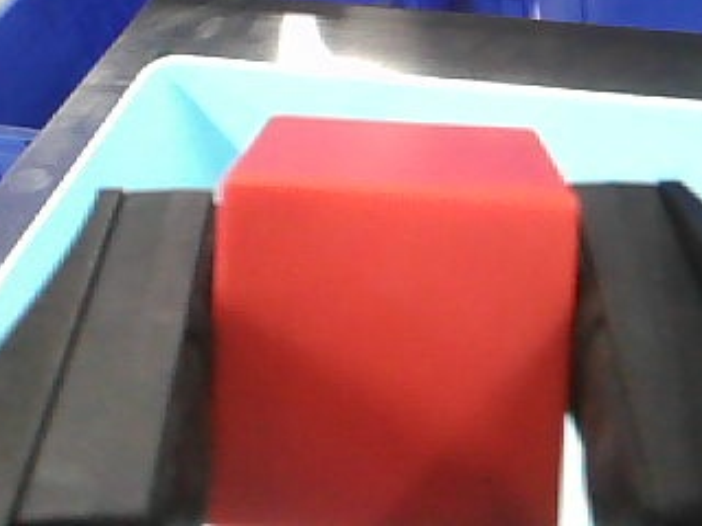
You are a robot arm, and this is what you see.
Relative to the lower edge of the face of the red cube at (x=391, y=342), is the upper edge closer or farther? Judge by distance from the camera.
closer
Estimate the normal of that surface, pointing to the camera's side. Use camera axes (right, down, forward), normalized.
x=-0.03, y=0.43, z=-0.90
